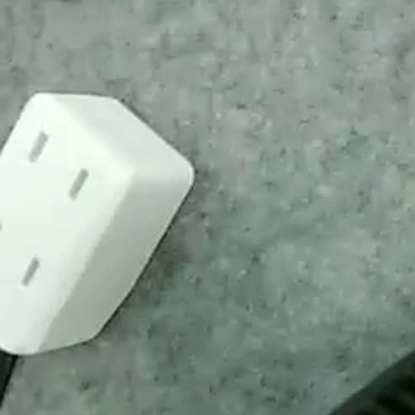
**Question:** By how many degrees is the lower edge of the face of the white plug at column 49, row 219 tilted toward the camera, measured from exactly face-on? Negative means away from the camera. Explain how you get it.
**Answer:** Normal (right, down, forward): x=-0.59, y=0.05, z=-0.81
Result: -5

